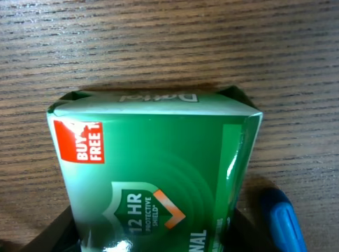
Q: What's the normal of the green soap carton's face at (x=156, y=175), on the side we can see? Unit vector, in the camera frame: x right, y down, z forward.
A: [0.04, 0.37, -0.93]
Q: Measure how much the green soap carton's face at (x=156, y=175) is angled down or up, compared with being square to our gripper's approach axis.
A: 4 deg up.
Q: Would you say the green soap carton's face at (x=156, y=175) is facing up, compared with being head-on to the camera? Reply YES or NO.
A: NO
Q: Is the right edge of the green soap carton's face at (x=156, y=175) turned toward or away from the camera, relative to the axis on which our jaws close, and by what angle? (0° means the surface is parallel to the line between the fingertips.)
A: 2 deg toward.
